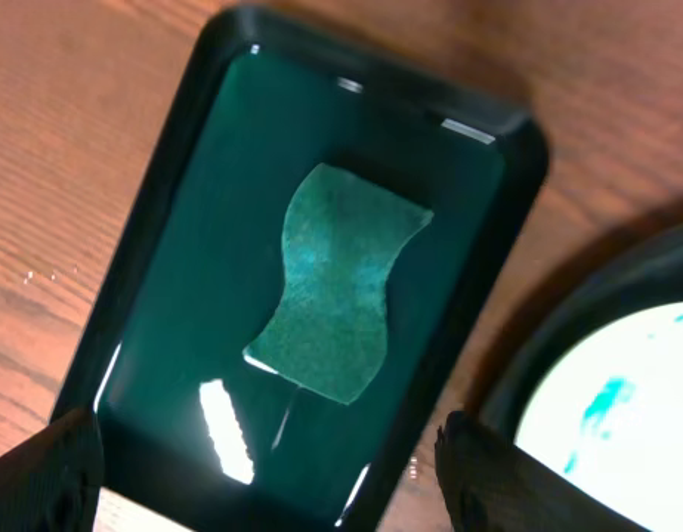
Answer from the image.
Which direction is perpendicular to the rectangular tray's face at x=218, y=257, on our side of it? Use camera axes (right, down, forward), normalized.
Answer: x=0.03, y=0.06, z=-1.00
